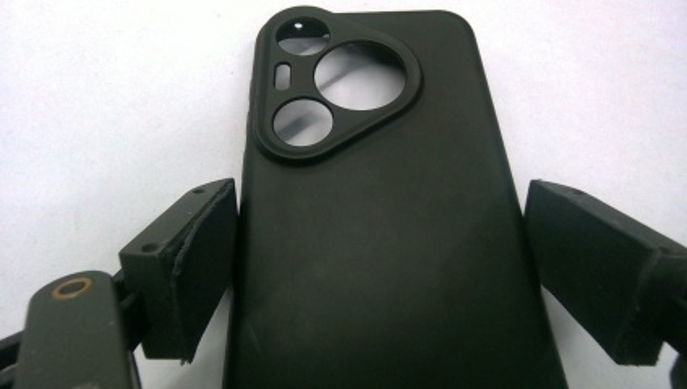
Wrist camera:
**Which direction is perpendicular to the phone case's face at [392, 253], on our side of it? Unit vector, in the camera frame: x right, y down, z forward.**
x=-0.05, y=-0.36, z=-0.93

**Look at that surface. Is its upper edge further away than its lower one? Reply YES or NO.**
YES

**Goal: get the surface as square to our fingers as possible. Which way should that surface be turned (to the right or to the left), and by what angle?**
turn it right by 4 deg

